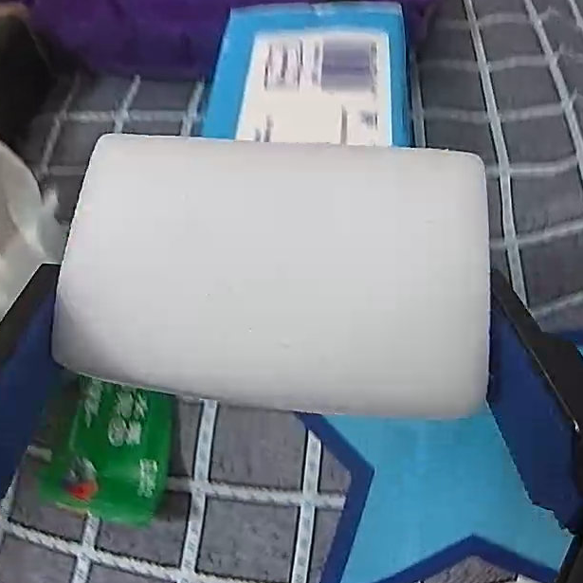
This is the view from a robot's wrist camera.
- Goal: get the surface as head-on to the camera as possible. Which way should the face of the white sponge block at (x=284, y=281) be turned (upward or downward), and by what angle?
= Turn it 13° down
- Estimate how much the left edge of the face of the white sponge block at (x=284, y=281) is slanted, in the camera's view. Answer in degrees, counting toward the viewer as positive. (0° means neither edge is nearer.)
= -4
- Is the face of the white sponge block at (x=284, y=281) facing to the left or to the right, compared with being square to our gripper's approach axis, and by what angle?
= 7° left
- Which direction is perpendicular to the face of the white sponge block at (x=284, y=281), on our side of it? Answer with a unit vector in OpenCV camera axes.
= x=-0.05, y=-0.21, z=-0.98
